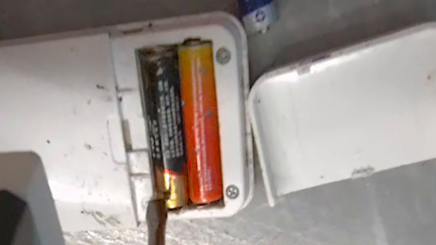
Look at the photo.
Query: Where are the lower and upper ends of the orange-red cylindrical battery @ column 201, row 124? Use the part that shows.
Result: column 206, row 204 and column 195, row 38
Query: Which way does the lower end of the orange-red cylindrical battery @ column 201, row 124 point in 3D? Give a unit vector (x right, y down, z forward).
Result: (0.07, 0.97, 0.25)
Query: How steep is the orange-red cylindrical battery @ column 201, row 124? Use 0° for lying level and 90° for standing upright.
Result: 2°
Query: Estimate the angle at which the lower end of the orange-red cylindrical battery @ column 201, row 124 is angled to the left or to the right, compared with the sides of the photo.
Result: 4° to the right
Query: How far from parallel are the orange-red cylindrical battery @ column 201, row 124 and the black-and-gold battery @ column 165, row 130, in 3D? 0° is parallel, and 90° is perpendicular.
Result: 2°
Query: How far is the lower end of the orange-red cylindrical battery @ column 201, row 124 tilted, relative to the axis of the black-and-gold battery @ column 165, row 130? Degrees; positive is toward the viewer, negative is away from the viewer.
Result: -2
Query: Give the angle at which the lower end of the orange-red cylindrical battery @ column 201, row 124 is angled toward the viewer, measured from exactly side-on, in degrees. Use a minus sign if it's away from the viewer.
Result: -14
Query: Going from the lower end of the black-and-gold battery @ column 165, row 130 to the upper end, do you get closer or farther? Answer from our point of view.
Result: closer
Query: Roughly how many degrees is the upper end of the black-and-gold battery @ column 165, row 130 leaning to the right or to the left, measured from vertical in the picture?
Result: 6° to the left
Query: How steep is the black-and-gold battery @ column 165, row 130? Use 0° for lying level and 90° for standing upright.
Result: 0°
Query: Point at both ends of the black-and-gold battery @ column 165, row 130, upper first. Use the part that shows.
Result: column 155, row 45 and column 173, row 209
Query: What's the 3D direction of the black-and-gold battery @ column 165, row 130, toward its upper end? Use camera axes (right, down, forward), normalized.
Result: (-0.09, -0.97, -0.22)
